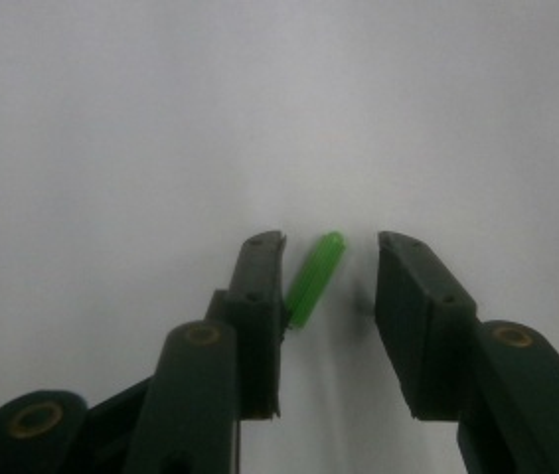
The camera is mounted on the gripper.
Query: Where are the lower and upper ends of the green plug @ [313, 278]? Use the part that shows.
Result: [288, 325] and [338, 232]
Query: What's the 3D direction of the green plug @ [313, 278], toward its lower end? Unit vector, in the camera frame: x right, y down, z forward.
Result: (-0.47, 0.88, 0.03)
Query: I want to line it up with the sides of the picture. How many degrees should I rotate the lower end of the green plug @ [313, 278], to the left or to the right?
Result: Turn it 28° to the right.
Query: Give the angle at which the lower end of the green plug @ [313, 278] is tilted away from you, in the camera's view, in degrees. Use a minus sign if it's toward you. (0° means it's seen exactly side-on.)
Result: 5
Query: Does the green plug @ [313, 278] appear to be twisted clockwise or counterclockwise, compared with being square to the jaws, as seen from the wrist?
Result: Clockwise.
